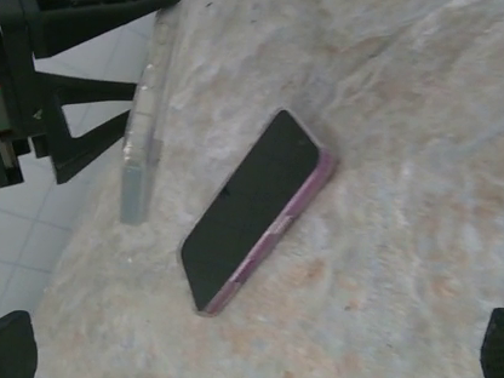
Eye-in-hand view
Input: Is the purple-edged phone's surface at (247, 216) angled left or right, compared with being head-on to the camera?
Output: Left.
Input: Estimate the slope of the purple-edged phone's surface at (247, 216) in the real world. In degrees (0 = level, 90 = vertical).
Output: 2 degrees.
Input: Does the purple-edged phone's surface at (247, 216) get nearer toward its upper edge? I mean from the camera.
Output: No.
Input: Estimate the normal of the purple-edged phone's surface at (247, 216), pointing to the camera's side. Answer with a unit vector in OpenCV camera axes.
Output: x=-0.75, y=-0.30, z=-0.59
